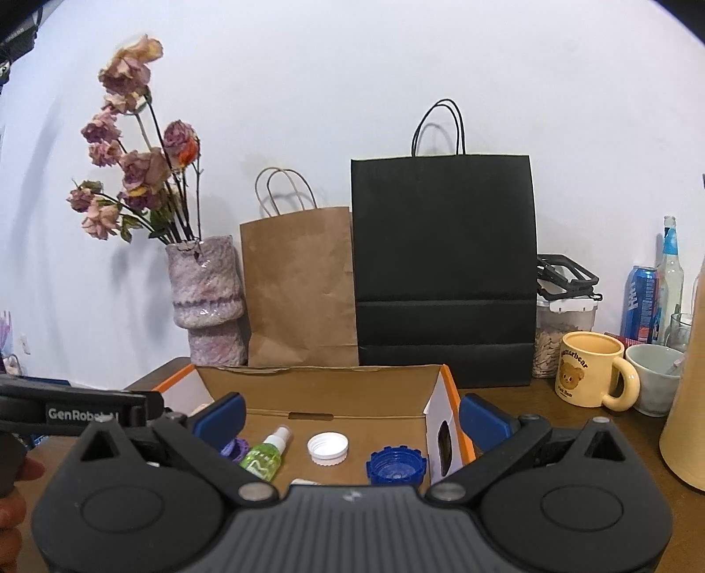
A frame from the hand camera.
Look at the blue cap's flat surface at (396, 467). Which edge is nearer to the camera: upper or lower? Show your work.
Normal (right, down, forward): (-0.08, -0.97, -0.24)
Result: Lower.
